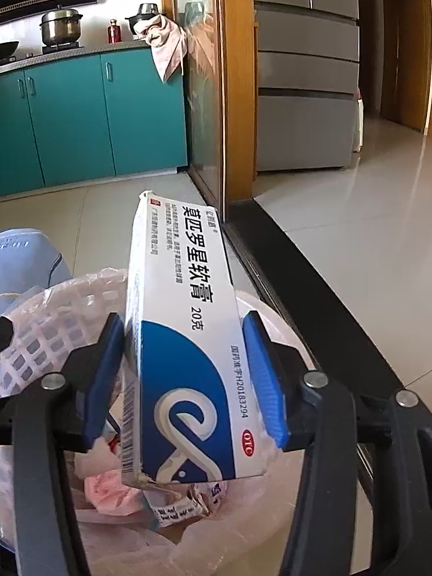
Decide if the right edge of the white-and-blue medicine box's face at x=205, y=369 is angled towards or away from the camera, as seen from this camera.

away from the camera

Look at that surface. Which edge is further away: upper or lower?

the upper edge

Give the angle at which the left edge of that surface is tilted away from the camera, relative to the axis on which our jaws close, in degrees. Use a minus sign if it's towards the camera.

-17

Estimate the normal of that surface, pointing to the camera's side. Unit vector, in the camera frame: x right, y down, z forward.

[0.35, -0.62, -0.70]

